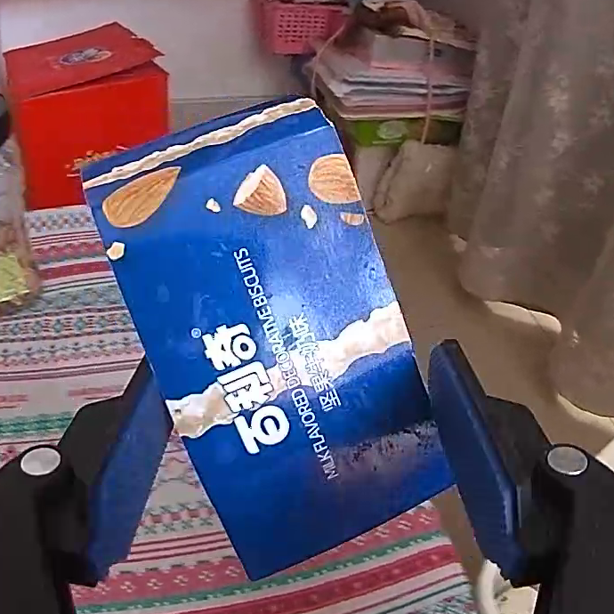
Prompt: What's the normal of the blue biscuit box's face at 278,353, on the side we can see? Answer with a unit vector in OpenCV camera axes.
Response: [0.25, 0.03, -0.97]

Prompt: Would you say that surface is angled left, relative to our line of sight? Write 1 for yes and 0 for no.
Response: 0

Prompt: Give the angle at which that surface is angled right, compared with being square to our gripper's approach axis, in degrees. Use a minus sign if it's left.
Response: 14

